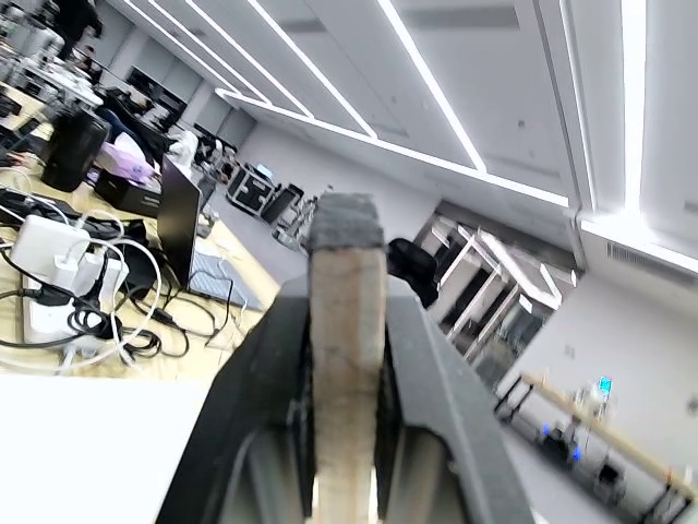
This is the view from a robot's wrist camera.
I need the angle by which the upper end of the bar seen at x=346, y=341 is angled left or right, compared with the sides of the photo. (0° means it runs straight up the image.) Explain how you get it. Ends: upper x=346, y=193; lower x=347, y=523
Result: 0°
